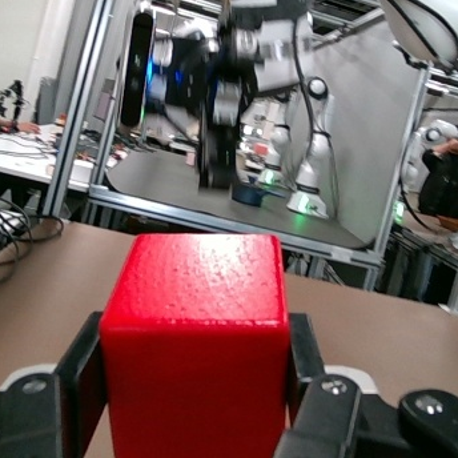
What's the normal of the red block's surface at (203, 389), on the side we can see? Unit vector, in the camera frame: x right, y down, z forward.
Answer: x=-0.04, y=0.44, z=-0.90
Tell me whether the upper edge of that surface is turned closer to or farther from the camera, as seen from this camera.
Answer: Closer to the camera
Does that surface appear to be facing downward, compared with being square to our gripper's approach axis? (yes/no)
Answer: Yes
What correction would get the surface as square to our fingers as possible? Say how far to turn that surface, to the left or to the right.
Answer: Turn it 2° to the right
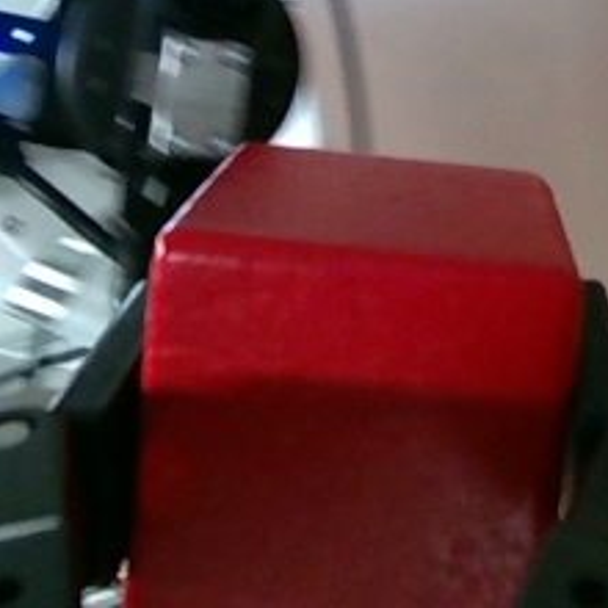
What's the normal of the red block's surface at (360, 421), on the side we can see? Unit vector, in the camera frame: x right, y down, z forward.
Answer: x=-0.13, y=0.32, z=-0.94
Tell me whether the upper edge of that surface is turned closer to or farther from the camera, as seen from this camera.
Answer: Closer to the camera
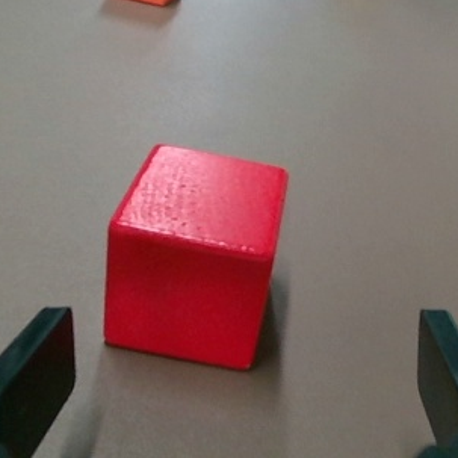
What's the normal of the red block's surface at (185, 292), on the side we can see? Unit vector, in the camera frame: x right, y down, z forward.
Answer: x=-0.14, y=0.57, z=-0.81
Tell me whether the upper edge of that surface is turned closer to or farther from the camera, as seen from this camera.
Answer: Closer to the camera
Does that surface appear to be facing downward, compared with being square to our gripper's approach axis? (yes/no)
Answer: Yes
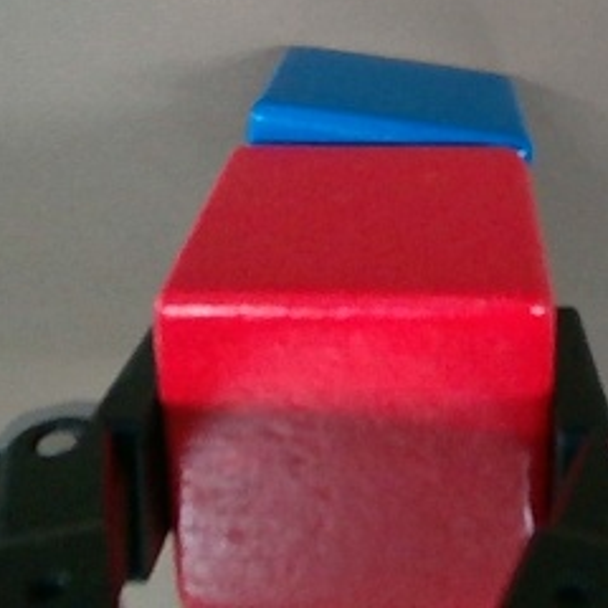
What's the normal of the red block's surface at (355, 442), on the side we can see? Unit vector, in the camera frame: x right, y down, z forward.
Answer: x=-0.11, y=0.46, z=-0.88
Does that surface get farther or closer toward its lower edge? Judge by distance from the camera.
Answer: Farther
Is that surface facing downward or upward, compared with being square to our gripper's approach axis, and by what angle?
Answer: 4° downward
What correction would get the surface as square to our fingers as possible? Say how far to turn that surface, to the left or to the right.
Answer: 0°
